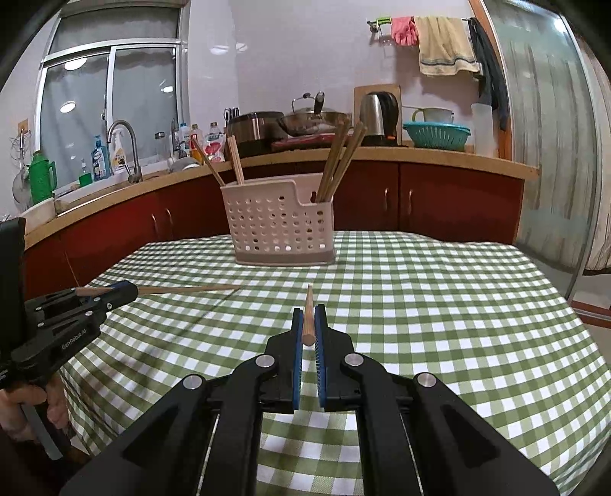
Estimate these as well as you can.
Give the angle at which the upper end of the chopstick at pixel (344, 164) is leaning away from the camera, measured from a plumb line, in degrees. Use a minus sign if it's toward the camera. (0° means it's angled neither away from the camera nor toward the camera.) -23
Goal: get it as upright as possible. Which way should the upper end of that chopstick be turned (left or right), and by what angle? Turn it 27 degrees left
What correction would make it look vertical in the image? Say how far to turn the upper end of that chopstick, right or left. Turn it 26 degrees left
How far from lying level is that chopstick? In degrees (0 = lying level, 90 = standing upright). 56 degrees
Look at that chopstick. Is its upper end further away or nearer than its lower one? Nearer
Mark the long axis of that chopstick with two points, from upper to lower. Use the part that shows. (363, 123) and (324, 205)
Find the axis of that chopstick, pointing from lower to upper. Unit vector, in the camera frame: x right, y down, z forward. x=0.30, y=-0.63, z=-0.72
